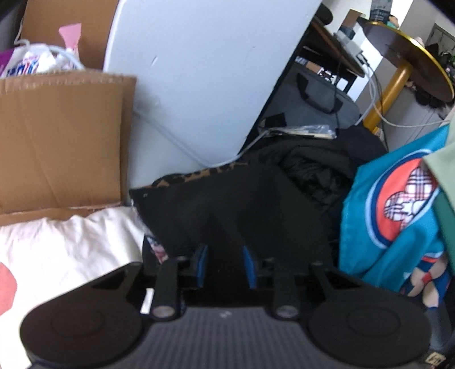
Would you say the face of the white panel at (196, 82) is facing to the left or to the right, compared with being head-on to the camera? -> Right
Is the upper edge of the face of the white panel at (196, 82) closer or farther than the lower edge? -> Closer
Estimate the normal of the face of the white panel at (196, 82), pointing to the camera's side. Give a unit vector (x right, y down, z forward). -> [0.35, 0.73, -0.59]
